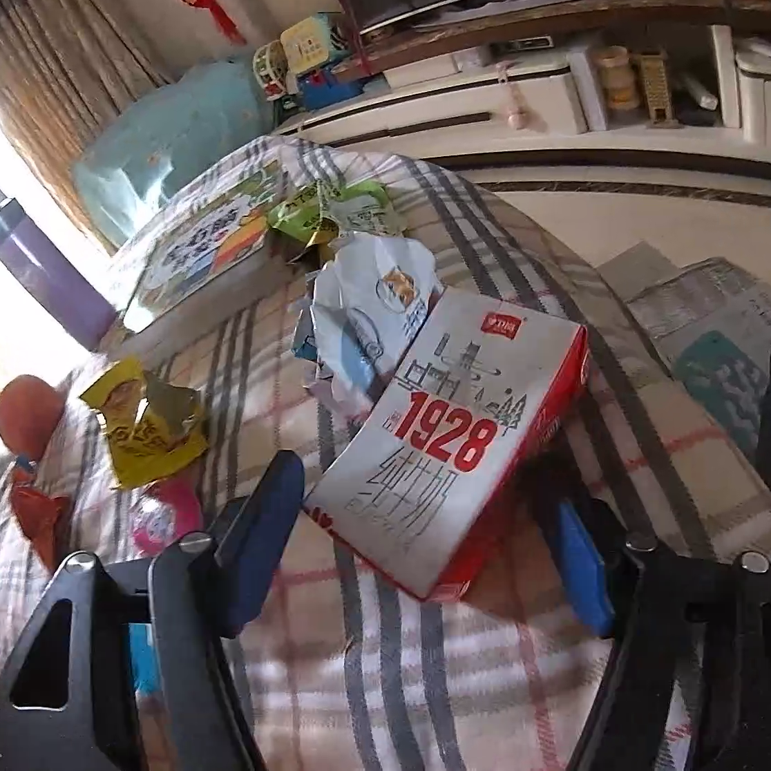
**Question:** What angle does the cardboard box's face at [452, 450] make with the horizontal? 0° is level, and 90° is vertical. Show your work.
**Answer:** Normal (right, down, forward): [-0.42, -0.44, -0.79]
Up: [-0.46, -0.49, -0.74]
Result: 5 degrees

